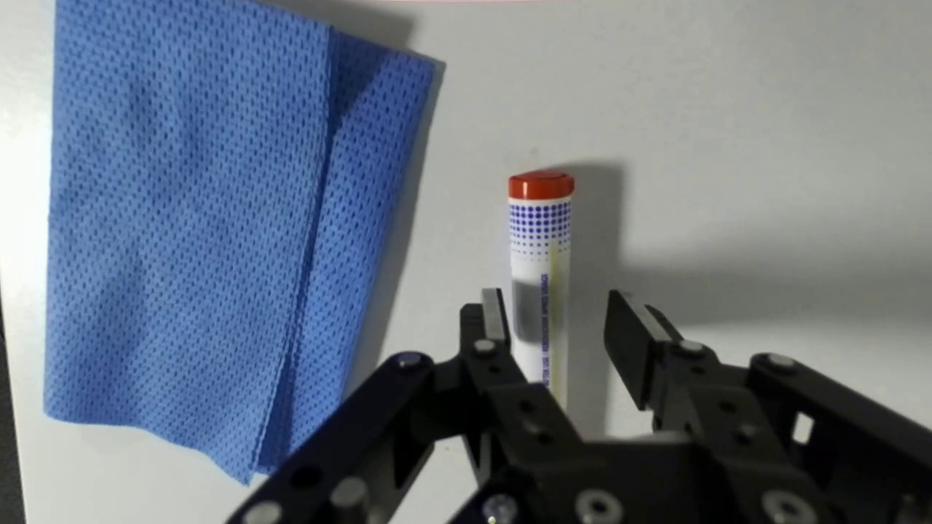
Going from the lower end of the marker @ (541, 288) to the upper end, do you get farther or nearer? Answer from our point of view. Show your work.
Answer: Ends: upper (537, 171); lower (545, 408)
Axis, lower to upper (right, down, forward): [-0.08, -0.95, -0.32]
Result: Nearer.
